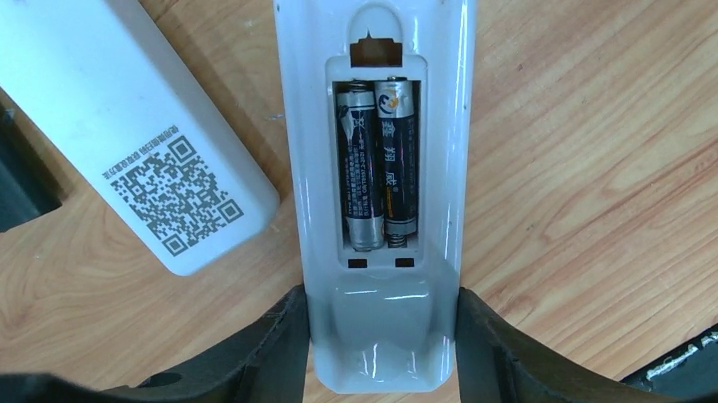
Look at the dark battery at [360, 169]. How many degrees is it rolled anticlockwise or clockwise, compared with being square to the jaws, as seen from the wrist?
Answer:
anticlockwise by 4°
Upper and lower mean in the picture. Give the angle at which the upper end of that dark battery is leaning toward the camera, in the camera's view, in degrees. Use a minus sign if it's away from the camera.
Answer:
12
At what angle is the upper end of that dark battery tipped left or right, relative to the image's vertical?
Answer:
left by 4°
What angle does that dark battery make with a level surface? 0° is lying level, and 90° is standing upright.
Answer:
2°
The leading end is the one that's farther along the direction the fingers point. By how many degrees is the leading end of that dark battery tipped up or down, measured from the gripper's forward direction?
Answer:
up by 61°
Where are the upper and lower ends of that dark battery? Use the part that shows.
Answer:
[354, 82] and [366, 251]
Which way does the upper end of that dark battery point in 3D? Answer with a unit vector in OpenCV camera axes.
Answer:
[-0.07, -0.96, -0.28]
